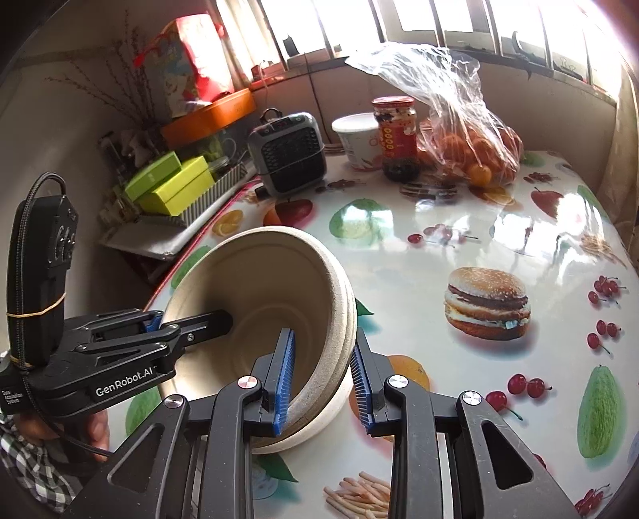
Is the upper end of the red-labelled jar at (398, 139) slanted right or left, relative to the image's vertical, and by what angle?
6 degrees left
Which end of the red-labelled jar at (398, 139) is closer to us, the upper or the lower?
The upper end
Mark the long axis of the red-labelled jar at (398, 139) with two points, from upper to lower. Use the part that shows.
(393, 96) and (402, 182)
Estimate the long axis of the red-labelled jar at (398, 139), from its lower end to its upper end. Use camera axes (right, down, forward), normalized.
[-0.23, -0.69, -0.68]
